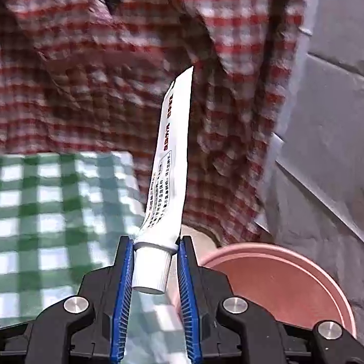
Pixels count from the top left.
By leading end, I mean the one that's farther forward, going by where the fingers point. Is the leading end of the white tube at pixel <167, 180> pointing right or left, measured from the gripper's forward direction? Right
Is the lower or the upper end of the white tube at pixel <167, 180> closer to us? Lower
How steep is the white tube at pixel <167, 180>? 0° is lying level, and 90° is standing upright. 12°
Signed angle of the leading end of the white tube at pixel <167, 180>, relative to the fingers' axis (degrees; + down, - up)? -32
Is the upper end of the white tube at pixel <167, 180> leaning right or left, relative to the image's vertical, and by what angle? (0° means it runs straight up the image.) 9° right
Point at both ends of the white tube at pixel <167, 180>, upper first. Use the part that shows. <184, 67> and <150, 293>
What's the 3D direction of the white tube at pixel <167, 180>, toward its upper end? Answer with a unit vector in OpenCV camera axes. x=0.08, y=-0.76, z=0.64
